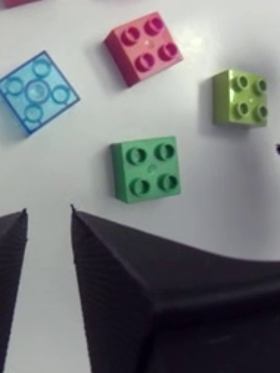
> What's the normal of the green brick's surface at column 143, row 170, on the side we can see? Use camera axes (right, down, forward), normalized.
x=0.36, y=0.08, z=-0.93
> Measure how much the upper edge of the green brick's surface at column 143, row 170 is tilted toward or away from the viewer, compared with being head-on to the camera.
2 deg toward
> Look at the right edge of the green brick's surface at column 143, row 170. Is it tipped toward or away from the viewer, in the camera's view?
away
